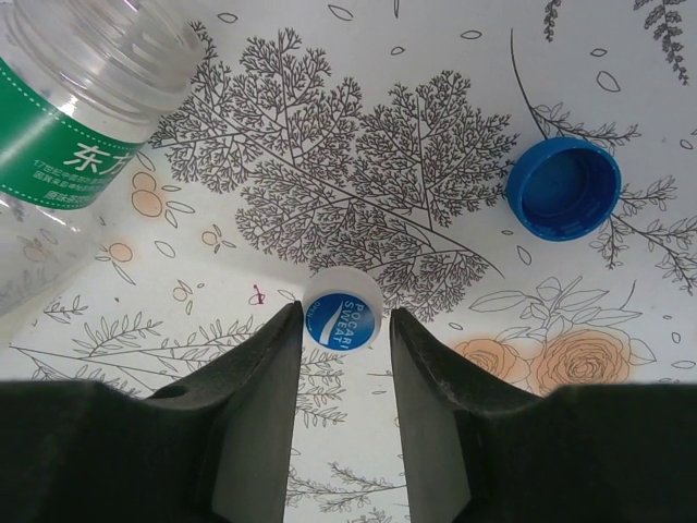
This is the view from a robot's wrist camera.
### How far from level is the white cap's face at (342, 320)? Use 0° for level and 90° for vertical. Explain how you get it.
Normal (right, down, forward): [-0.07, 0.26, -0.96]
Up: [-0.05, 0.44, -0.90]
Result: 11 degrees.

